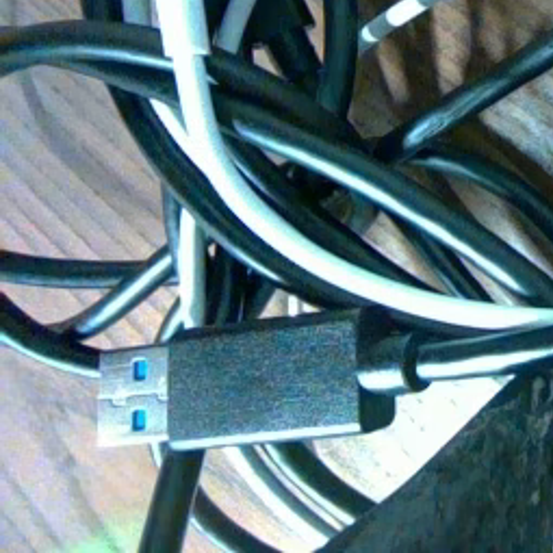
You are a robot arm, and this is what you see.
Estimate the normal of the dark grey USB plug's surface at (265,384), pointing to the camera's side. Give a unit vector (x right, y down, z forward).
[-0.63, 0.05, -0.78]
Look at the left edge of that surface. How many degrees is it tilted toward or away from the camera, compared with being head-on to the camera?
39 deg away from the camera
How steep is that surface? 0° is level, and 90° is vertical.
21 deg
